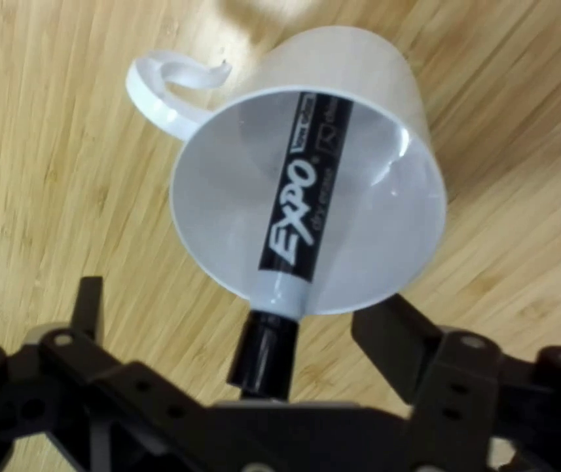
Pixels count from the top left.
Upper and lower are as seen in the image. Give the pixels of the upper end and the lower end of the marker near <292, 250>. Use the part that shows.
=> <329, 94> and <255, 401>
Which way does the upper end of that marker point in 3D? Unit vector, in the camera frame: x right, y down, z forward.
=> (0.22, -0.94, 0.25)
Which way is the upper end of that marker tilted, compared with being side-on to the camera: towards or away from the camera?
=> away
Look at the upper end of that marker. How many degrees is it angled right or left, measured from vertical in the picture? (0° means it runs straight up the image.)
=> 14 degrees right
